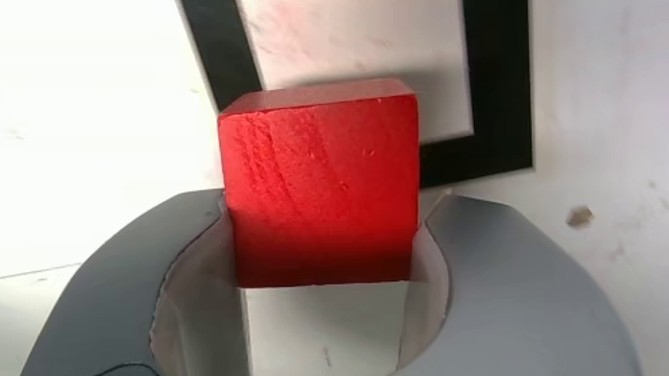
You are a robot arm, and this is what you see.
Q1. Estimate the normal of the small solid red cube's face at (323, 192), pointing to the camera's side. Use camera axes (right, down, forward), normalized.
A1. [0.00, 0.20, -0.98]

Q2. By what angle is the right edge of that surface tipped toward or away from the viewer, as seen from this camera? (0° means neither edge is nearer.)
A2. 1° toward the viewer

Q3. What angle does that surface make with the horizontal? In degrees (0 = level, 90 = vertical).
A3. 17°

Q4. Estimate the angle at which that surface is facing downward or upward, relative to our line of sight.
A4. 12° downward

